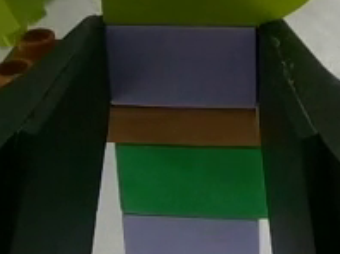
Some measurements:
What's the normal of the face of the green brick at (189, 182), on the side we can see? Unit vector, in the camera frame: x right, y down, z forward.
(-0.13, 0.56, -0.82)
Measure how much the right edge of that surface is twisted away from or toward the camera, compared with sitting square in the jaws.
Toward the camera by 4 deg.
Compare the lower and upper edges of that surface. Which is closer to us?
The upper edge.
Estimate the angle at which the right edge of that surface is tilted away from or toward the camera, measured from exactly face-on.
Toward the camera by 8 deg.
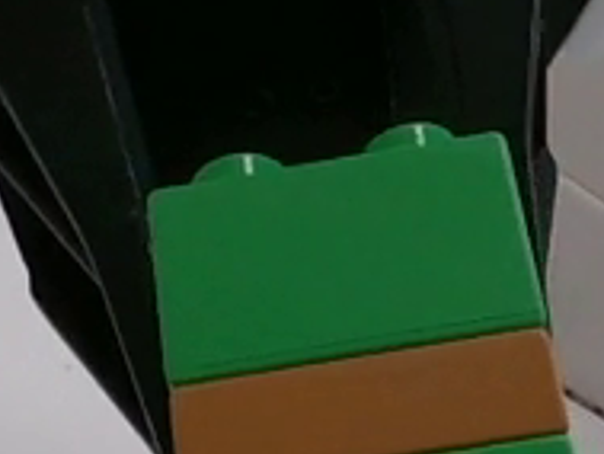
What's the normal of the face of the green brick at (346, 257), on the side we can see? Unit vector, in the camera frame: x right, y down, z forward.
(-0.09, -0.52, -0.85)
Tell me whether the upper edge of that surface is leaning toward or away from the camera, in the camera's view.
Away from the camera.
